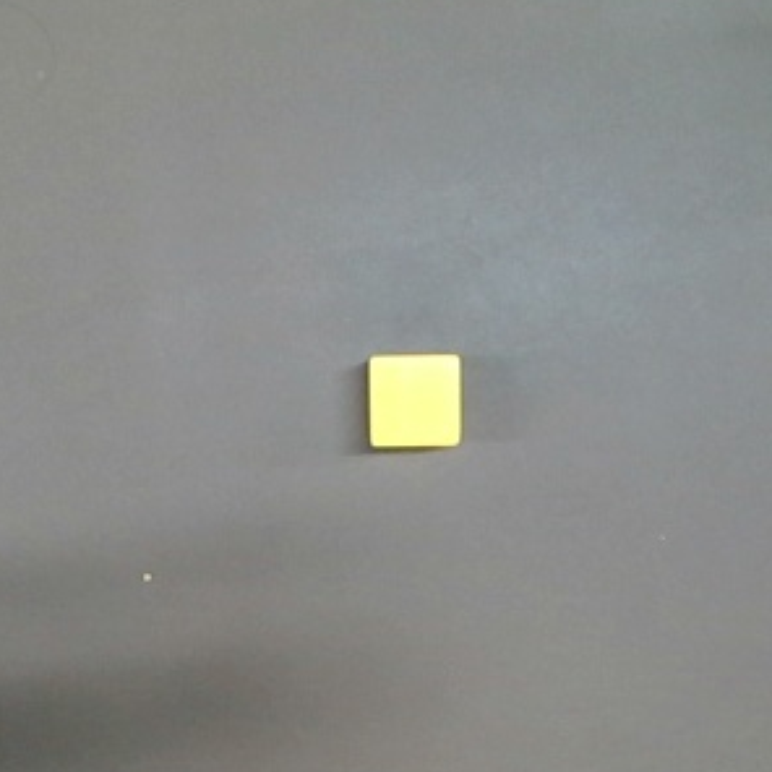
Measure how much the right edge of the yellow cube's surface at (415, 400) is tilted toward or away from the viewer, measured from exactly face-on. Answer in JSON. {"direction": "toward", "degrees": 2}
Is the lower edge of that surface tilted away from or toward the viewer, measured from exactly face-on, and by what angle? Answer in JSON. {"direction": "away", "degrees": 1}
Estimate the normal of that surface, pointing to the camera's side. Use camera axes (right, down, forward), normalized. x=-0.07, y=0.01, z=-1.00
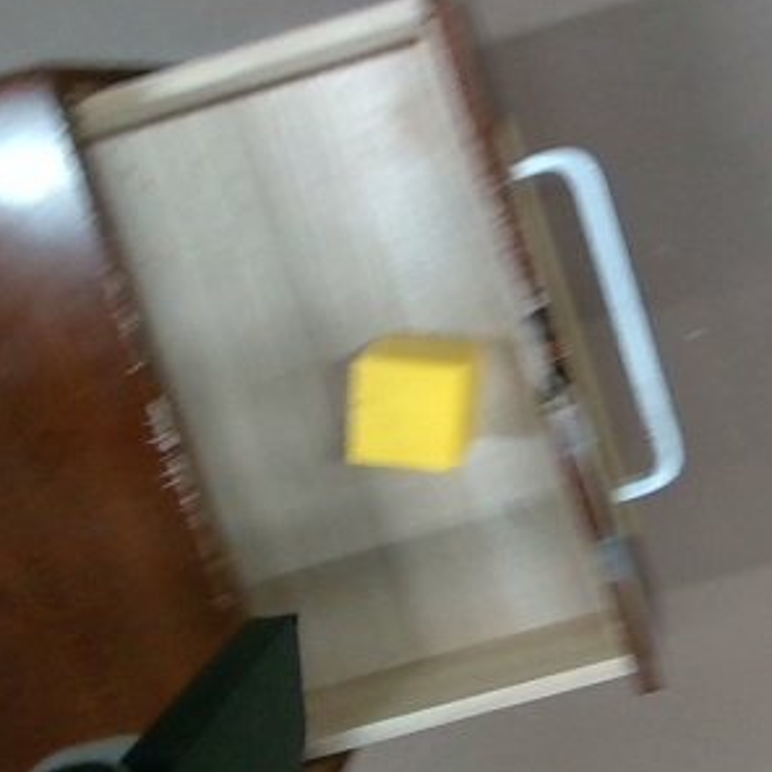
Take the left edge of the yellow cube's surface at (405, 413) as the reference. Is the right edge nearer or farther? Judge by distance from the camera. Nearer
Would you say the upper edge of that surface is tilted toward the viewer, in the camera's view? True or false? True
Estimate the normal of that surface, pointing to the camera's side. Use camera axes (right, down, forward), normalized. x=-0.28, y=0.30, z=-0.91
